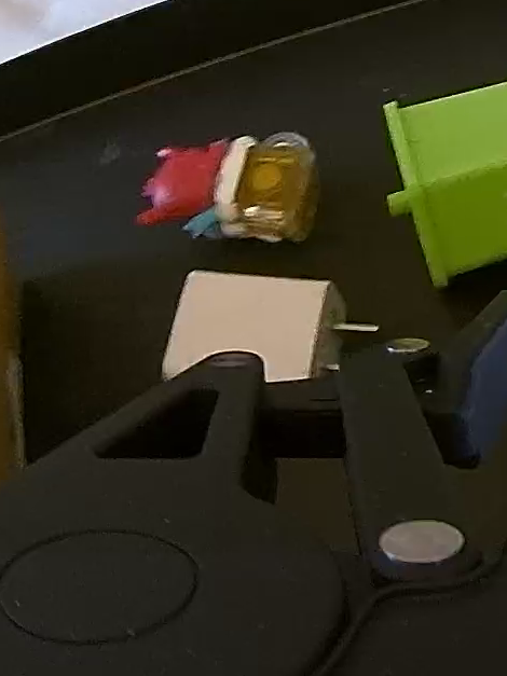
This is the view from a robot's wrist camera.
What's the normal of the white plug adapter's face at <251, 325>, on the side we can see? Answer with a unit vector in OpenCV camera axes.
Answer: (-0.36, -0.43, -0.83)
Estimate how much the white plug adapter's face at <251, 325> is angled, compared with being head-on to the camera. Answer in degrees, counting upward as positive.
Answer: 28
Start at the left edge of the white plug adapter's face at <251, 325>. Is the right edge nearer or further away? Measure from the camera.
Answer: Nearer.
